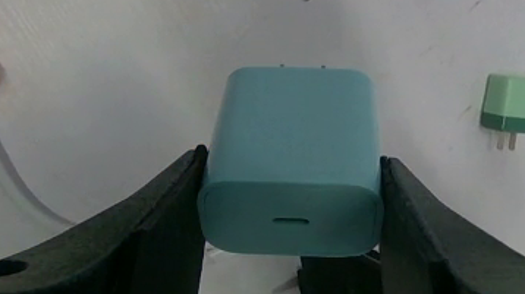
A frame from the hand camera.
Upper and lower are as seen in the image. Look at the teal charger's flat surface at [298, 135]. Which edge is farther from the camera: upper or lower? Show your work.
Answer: Normal (right, down, forward): [-0.02, -0.73, -0.69]
Result: The upper edge
